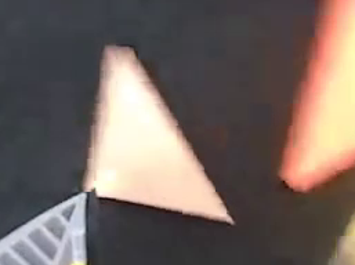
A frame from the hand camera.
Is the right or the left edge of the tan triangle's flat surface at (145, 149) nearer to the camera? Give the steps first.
Normal (right, down, forward): (0.25, 0.17, -0.95)
Result: Left
